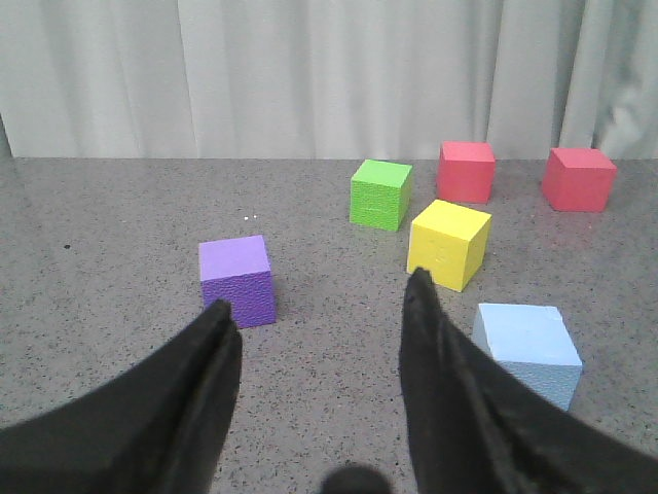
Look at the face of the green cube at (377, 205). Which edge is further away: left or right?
Left.
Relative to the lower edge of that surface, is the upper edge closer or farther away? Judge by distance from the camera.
Closer.
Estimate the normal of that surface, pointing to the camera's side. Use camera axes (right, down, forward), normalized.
x=-0.35, y=0.54, z=-0.76
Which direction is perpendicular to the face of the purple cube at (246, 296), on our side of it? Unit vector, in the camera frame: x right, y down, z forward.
x=0.24, y=0.53, z=-0.82
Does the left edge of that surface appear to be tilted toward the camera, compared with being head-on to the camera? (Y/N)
Y
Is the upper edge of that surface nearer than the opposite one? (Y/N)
Y
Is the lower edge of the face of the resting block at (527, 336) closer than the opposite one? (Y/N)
Y
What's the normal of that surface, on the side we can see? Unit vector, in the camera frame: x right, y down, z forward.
x=-0.01, y=-0.82, z=-0.57
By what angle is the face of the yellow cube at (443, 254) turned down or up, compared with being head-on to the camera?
32° down.
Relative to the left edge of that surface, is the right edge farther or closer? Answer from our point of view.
Closer.
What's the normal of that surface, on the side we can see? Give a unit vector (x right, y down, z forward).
x=-0.56, y=0.47, z=-0.68
